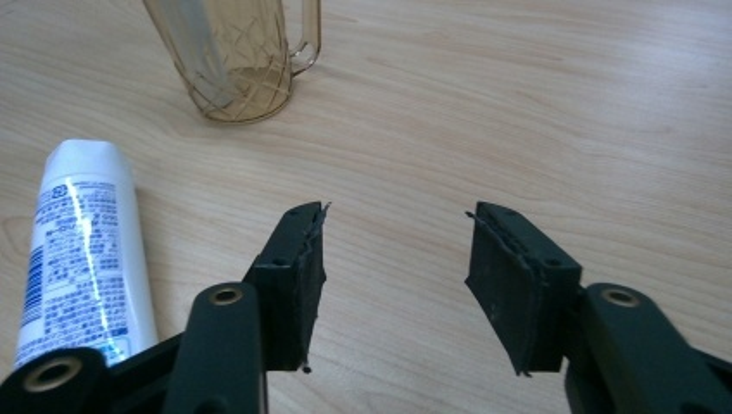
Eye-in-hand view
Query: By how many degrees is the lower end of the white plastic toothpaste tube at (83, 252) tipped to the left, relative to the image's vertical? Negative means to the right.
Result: 0
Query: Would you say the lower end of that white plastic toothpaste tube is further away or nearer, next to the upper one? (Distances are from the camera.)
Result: nearer
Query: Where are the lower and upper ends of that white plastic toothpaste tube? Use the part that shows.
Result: (83, 371) and (84, 140)
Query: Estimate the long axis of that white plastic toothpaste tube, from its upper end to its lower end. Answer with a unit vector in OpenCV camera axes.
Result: (0.35, 0.82, -0.46)
